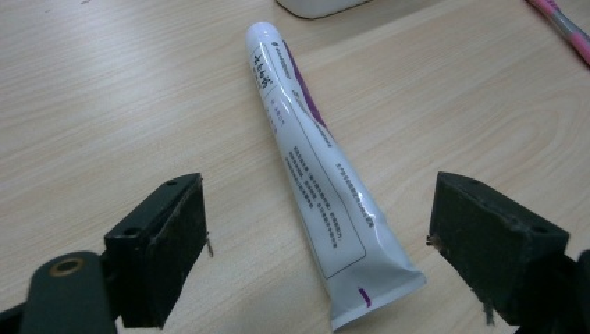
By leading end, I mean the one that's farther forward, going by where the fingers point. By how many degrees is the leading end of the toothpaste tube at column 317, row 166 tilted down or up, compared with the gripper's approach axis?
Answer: Up by 40 deg
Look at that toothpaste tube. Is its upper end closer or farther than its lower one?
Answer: Farther
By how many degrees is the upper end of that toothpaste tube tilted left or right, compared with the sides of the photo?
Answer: Left by 25 deg
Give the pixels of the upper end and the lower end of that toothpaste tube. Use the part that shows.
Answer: column 252, row 24 and column 383, row 311
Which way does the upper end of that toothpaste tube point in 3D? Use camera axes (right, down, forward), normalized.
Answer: [-0.33, -0.80, 0.51]
